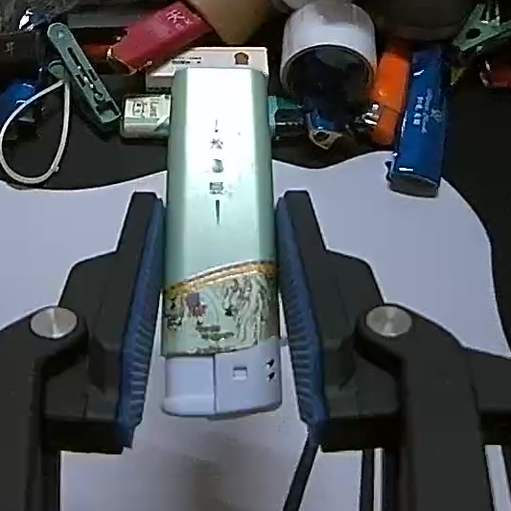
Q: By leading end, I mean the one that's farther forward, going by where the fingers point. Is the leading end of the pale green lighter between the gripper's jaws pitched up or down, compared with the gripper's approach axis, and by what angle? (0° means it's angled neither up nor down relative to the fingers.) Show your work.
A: Ends: upper (217, 64); lower (224, 419)
Axis, lower to upper (right, down, forward): x=-0.05, y=-0.93, z=0.36
Fingers: x=-0.07, y=-0.56, z=0.82
Result: 35° up
